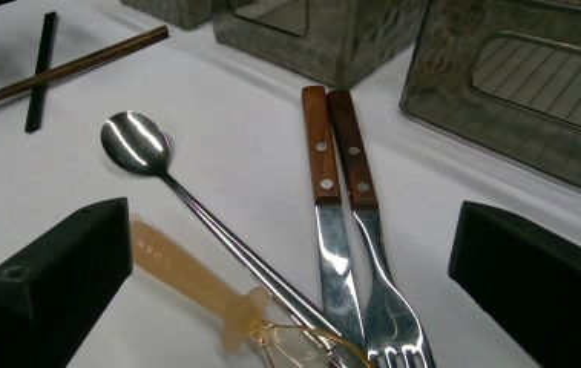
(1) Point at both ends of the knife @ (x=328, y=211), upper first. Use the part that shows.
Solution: (x=312, y=85) and (x=346, y=347)
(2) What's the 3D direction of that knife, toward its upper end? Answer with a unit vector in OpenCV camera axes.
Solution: (-0.04, -0.79, 0.61)
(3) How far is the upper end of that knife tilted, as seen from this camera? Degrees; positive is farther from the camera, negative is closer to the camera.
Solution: 37
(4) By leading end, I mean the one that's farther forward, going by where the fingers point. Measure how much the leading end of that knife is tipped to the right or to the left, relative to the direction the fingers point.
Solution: To the right by 2 deg.
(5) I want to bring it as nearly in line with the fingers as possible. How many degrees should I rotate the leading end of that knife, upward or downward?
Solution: Turn it downward by 35 deg.
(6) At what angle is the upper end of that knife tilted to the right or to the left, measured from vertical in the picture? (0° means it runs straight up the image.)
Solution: To the left by 7 deg.
